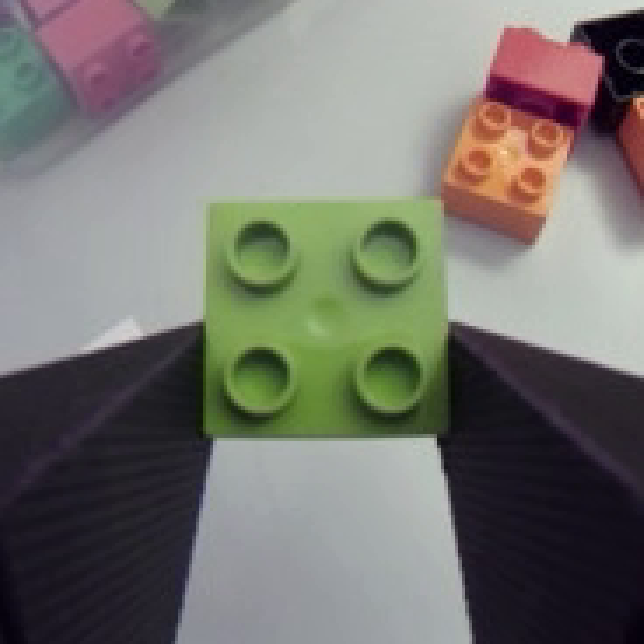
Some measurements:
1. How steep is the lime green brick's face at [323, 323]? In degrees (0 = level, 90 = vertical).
11 degrees
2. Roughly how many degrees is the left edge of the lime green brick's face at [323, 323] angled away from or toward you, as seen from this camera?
toward me by 1 degree
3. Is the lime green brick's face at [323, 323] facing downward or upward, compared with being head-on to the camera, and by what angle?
upward by 6 degrees
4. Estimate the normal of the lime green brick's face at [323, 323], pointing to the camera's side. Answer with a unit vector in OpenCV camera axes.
(0.01, -0.10, -0.99)
